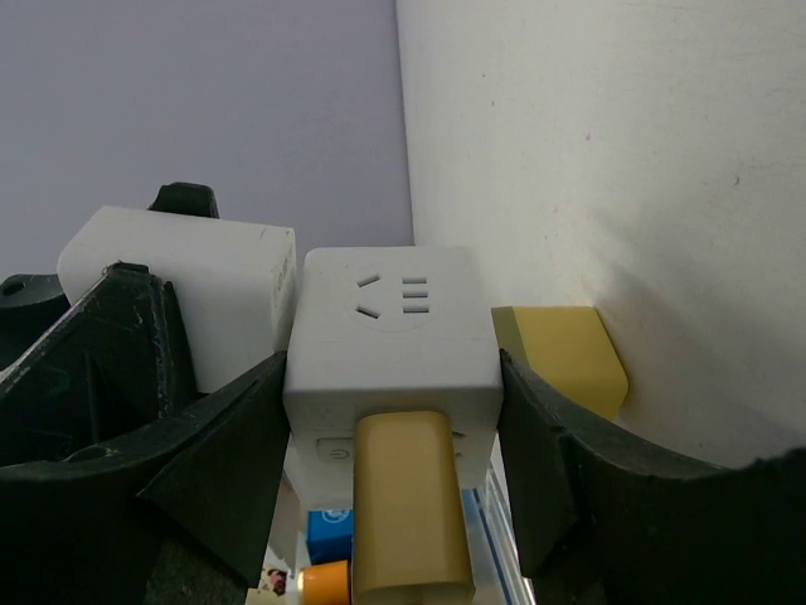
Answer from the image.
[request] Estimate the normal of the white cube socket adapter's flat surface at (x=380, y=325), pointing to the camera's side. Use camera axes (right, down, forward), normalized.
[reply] (0.00, -0.69, -0.73)
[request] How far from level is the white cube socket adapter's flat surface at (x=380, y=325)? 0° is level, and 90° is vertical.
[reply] 88°
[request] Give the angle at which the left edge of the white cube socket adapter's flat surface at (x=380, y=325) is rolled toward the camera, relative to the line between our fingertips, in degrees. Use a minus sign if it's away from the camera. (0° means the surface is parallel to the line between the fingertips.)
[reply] 1
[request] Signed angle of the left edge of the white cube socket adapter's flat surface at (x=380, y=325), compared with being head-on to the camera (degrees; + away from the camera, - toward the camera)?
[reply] 3
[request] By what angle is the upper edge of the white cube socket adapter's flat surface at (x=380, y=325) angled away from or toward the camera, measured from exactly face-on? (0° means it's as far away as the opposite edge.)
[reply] 41° away
